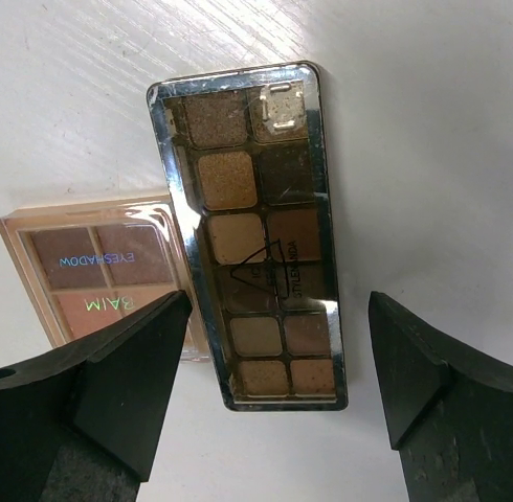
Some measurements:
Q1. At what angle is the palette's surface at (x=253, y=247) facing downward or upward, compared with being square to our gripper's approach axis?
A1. up by 25°

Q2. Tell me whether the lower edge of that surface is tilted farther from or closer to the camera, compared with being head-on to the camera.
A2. farther

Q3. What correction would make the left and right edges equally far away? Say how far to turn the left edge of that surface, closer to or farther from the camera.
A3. turn it closer to the camera by 11°

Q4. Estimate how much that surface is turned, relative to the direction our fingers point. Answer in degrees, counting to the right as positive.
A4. -5

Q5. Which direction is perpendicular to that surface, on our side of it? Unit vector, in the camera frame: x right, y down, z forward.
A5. [-0.17, 0.42, -0.89]

